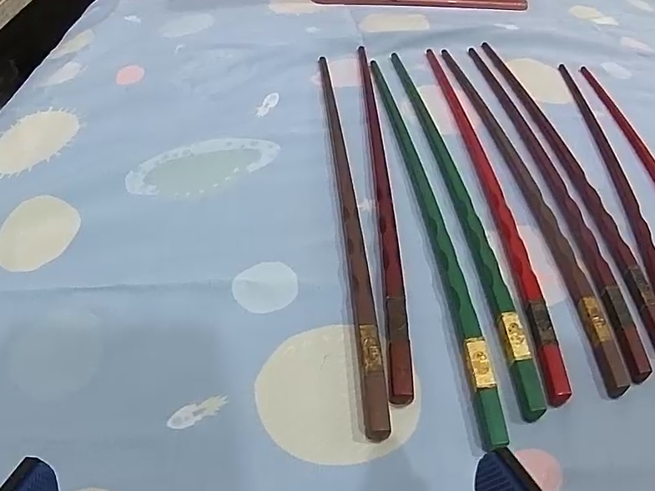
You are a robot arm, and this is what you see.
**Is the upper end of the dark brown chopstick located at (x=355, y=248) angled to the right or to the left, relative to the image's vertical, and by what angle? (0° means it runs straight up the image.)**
9° to the left

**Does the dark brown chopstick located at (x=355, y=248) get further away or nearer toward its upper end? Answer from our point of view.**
further away

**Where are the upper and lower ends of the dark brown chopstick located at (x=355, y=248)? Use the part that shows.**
(x=320, y=57) and (x=379, y=440)

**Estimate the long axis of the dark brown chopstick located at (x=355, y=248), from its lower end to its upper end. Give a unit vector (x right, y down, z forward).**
(-0.08, -0.73, 0.68)

